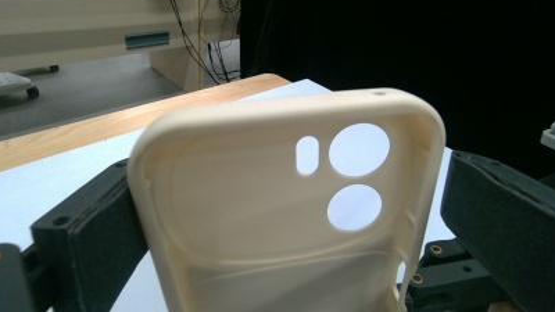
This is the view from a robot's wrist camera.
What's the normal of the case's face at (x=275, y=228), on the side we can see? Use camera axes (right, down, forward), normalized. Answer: (0.19, 0.40, -0.90)
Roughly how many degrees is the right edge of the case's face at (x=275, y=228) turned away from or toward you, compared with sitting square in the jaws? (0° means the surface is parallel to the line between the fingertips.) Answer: away by 10 degrees
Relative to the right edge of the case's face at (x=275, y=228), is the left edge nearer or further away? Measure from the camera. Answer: nearer
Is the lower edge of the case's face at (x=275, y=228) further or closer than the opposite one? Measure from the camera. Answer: further
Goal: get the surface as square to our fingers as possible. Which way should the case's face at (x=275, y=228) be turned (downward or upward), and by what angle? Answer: turn it up by 5 degrees
